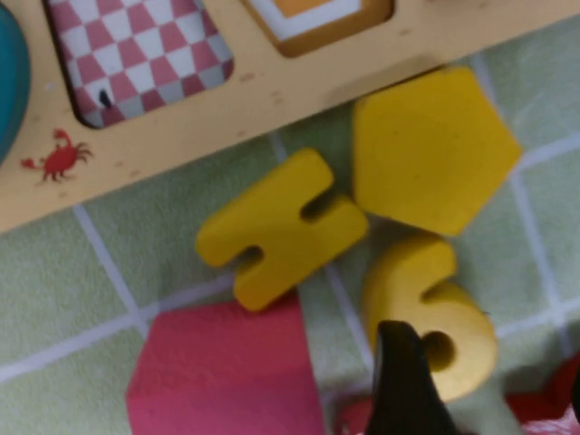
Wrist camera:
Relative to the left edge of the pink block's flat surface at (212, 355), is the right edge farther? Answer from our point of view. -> no
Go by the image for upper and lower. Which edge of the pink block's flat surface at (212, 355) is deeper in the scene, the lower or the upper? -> the upper edge
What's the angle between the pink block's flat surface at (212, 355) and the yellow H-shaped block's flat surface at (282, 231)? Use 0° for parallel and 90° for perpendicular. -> 86°
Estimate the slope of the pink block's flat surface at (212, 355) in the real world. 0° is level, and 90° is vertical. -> 89°
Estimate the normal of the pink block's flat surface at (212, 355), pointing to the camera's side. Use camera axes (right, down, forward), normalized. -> (-0.18, -0.93, -0.31)
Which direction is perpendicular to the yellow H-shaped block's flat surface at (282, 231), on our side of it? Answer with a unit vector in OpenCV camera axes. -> (0.02, 0.23, -0.97)
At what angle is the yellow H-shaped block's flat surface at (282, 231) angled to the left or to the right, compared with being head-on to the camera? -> to the right by 1°
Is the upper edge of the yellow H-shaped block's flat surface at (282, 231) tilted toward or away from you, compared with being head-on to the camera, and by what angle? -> toward me by 15°
